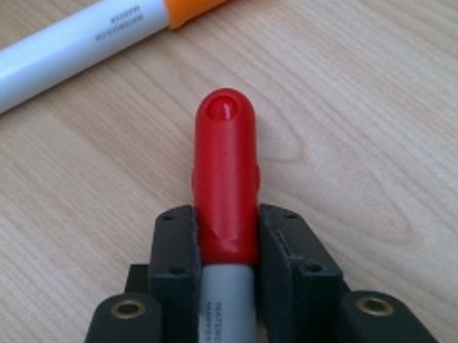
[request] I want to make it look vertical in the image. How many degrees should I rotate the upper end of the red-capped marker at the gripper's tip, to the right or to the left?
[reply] turn it 2 degrees to the right
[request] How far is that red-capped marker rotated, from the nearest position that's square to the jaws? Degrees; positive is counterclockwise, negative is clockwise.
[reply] 1
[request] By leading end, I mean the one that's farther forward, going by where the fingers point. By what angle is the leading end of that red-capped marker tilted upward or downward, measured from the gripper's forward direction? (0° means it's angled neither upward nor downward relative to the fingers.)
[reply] 58 degrees upward
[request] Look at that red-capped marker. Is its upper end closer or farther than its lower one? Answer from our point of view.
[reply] farther
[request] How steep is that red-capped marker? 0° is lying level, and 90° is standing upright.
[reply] 0 degrees
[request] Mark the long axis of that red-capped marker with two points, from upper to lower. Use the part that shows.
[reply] (223, 89) and (228, 264)
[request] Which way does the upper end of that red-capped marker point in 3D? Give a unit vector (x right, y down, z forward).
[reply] x=-0.03, y=-0.95, z=0.32
